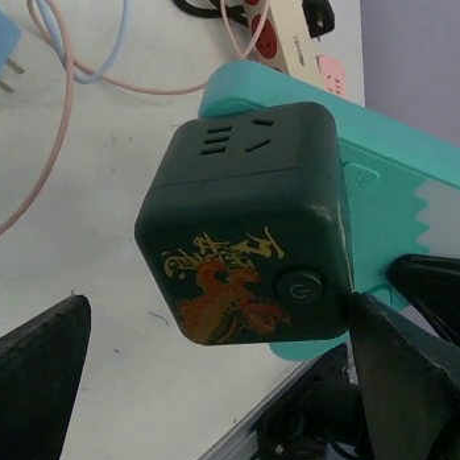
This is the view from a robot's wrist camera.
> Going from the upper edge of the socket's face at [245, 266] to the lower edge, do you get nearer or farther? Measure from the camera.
Farther.
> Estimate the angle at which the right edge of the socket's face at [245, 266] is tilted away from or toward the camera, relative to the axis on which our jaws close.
5 degrees toward the camera.
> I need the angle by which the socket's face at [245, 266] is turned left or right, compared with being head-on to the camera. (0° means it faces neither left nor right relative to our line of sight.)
7 degrees left.
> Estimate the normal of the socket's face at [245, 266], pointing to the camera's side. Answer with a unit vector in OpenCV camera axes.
x=-0.11, y=0.63, z=-0.77
